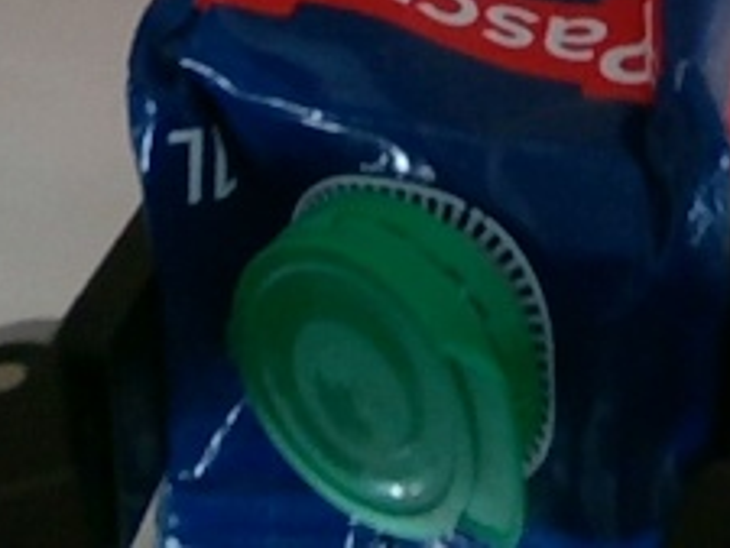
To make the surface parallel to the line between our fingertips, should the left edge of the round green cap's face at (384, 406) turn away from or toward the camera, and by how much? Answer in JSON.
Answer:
{"turn": "toward", "degrees": 14}
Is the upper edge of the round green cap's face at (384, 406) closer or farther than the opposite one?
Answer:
closer
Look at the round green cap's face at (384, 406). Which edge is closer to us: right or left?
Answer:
the right edge
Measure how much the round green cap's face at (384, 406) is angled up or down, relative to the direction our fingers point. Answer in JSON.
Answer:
{"direction": "down", "degrees": 16}
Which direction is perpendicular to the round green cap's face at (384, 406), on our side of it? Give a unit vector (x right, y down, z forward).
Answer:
(-0.33, 0.67, -0.66)
